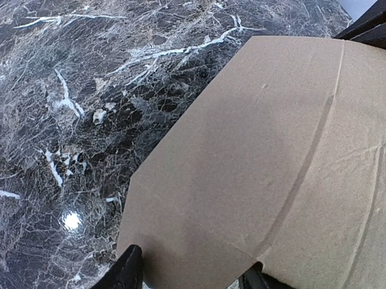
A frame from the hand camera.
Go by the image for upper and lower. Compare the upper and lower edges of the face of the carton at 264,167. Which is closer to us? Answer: lower
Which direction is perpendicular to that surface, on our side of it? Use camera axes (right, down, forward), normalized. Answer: x=-0.35, y=-0.58, z=-0.73
